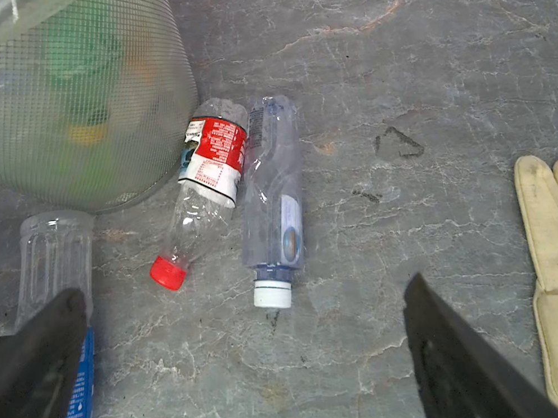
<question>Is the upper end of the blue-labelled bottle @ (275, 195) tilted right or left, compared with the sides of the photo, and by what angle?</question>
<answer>1 degree right.</answer>
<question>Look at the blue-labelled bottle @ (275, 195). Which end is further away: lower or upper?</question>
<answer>Upper.</answer>
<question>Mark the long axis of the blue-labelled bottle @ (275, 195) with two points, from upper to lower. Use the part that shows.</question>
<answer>(276, 95) and (273, 308)</answer>
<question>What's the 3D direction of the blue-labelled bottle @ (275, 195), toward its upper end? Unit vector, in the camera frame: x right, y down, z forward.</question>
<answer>[0.02, -0.98, 0.19]</answer>
